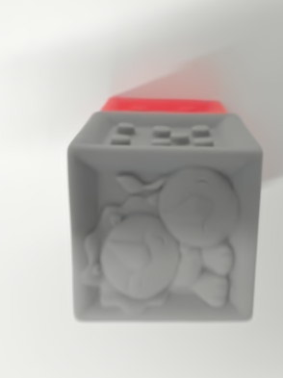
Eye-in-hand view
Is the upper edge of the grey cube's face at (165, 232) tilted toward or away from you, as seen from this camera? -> toward
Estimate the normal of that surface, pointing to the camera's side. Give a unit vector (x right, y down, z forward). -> [-0.03, 0.27, -0.96]
